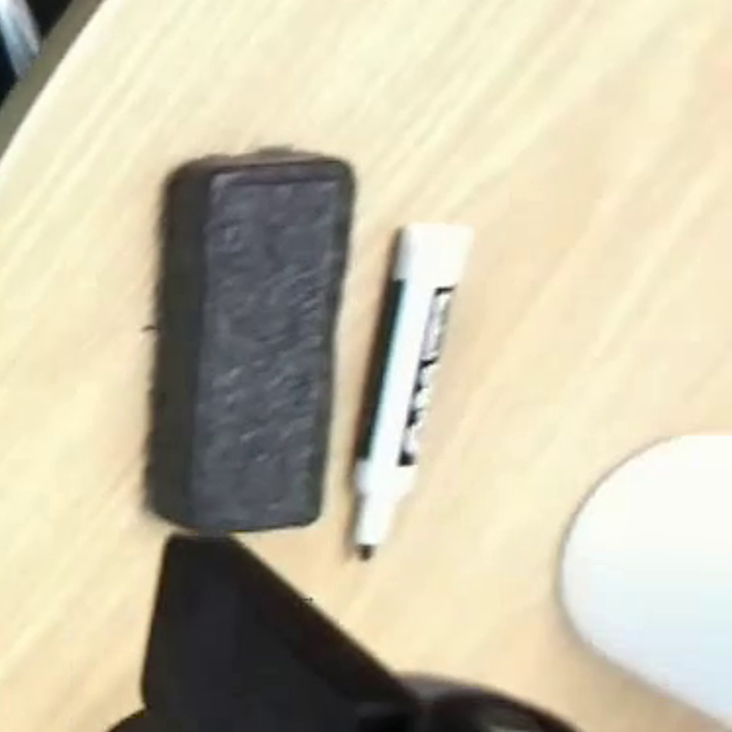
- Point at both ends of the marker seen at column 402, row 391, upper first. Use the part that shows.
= column 439, row 223 and column 367, row 555
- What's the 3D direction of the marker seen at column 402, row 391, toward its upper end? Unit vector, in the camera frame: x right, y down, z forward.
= [0.16, -0.97, -0.17]
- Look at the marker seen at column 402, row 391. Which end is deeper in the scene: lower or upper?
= lower
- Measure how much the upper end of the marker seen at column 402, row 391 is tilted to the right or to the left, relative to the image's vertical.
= 12° right
